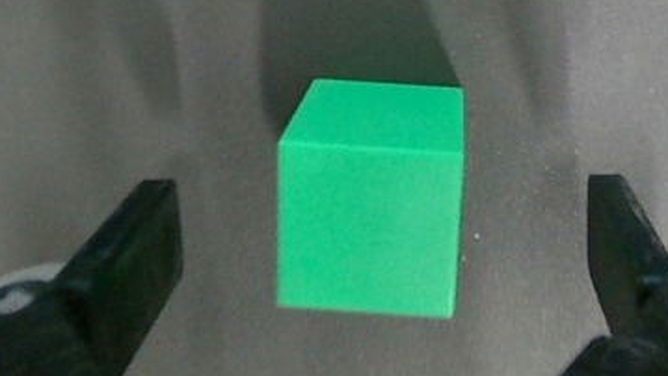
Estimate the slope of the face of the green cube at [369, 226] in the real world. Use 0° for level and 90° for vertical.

2 deg

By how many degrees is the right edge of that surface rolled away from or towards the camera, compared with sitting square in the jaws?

2 deg towards

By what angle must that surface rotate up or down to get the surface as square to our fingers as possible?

turn it 3 deg up

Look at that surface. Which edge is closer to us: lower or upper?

upper

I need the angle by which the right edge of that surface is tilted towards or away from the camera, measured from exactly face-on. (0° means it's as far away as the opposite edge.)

7 deg towards

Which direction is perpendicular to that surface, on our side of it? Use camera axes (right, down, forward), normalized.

x=-0.16, y=0.43, z=-0.89

